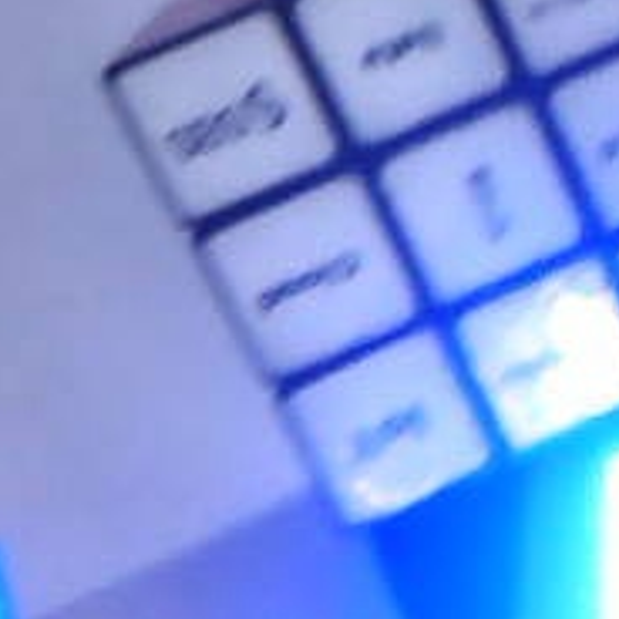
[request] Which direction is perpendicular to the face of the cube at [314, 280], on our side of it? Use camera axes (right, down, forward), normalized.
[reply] x=-0.10, y=0.41, z=-0.91
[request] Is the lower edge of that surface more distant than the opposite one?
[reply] Yes.
